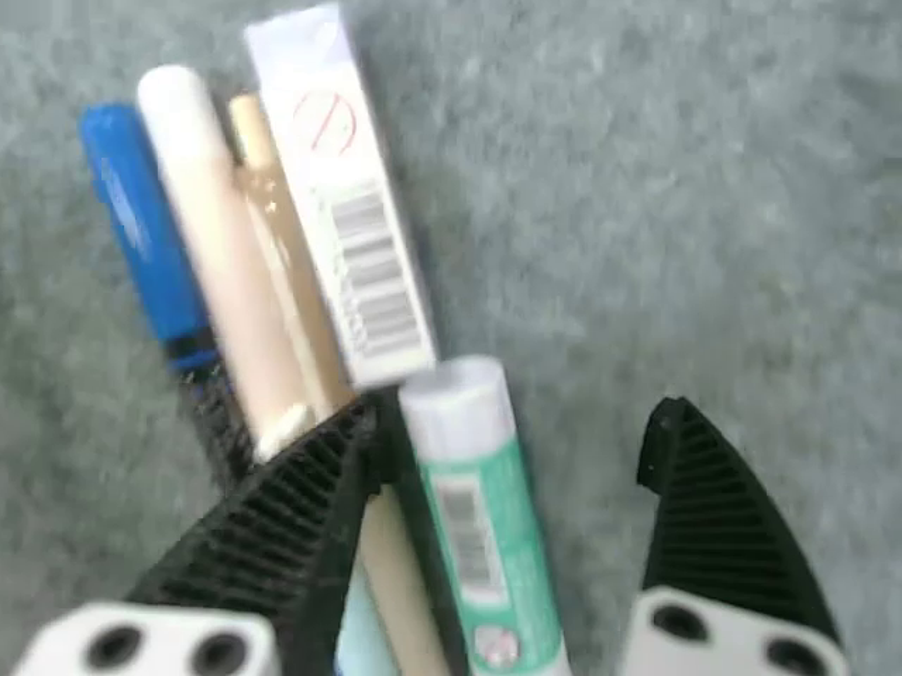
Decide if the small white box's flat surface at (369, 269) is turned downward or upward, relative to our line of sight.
down
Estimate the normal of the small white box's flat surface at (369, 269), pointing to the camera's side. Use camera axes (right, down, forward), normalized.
x=-0.01, y=0.29, z=-0.96
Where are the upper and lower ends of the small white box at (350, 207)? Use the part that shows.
(290, 12) and (402, 378)
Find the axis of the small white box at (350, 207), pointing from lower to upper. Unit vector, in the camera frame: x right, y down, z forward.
x=-0.26, y=-0.94, z=-0.24
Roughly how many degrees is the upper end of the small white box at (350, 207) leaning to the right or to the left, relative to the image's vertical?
17° left
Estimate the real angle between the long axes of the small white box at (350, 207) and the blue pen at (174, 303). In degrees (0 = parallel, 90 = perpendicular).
3°
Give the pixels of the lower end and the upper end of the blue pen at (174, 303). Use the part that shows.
(242, 482) and (98, 106)
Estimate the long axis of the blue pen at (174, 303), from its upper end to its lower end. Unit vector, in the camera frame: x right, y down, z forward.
x=0.24, y=0.93, z=0.28
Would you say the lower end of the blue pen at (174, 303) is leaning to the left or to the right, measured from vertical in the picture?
right
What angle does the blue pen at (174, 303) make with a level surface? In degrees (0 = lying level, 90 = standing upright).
1°
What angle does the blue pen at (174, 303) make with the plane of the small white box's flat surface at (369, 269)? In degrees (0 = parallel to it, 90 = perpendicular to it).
0°
